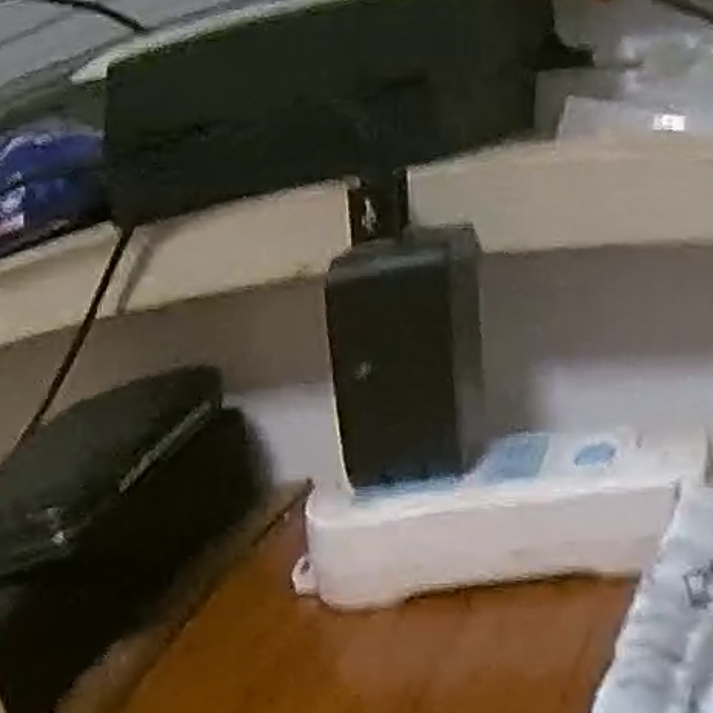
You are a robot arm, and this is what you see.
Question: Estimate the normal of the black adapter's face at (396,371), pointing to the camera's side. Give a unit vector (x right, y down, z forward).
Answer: x=-0.25, y=0.28, z=-0.93

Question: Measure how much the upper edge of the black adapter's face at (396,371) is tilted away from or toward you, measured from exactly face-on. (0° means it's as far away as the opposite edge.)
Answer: toward by 17°

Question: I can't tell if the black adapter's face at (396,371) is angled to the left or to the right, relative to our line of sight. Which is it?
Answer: left

